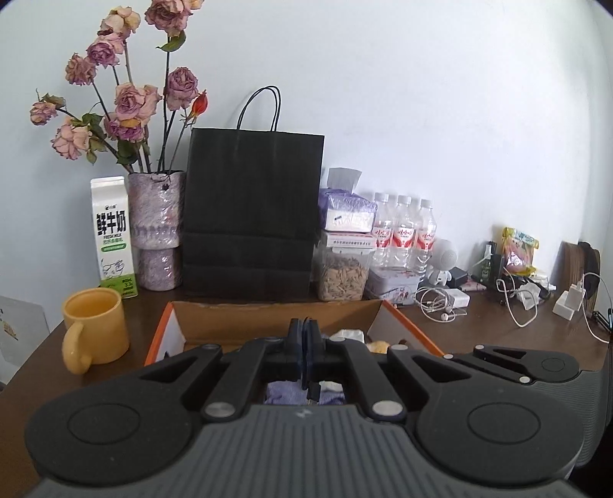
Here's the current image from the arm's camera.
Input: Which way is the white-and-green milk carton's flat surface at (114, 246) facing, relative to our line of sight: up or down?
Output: down
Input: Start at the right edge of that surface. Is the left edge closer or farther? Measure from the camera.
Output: closer
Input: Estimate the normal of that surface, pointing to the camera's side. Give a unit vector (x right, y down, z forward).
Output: [0.72, 0.25, -0.65]
